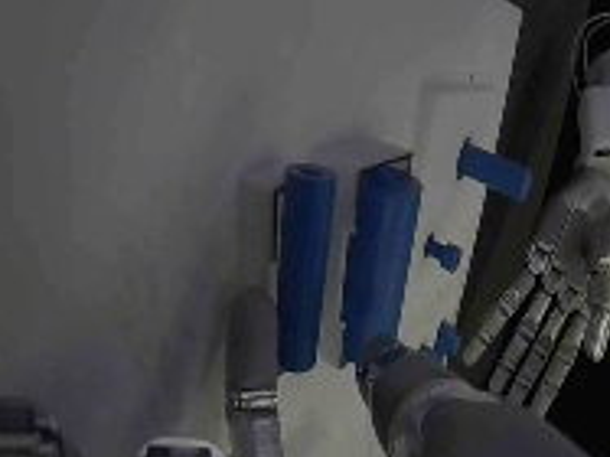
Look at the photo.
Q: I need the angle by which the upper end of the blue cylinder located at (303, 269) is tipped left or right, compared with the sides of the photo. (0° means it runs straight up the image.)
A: Right by 5°
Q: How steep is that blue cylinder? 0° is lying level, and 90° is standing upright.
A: 4°
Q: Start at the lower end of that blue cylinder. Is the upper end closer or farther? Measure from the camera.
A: Closer
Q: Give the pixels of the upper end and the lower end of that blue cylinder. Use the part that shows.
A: (313, 165) and (294, 371)
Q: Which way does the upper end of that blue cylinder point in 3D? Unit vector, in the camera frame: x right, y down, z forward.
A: x=0.10, y=-0.90, z=-0.43
